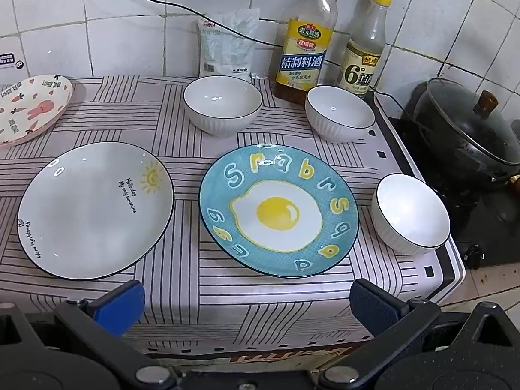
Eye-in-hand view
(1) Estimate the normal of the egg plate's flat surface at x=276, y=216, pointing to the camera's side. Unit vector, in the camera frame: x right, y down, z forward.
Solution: [0.17, -0.62, -0.77]
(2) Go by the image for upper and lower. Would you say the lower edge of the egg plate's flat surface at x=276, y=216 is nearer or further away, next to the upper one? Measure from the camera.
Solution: Nearer.
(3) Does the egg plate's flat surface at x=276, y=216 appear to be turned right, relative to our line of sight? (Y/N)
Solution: Y
